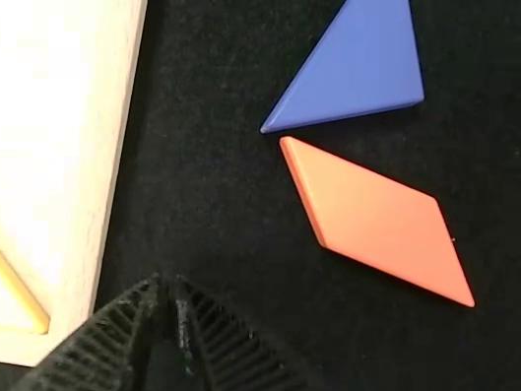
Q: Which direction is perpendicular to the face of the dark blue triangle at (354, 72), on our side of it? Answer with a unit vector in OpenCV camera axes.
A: (0.17, -0.02, -0.99)
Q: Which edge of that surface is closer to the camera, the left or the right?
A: The left edge
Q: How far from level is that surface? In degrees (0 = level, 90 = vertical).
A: 2°
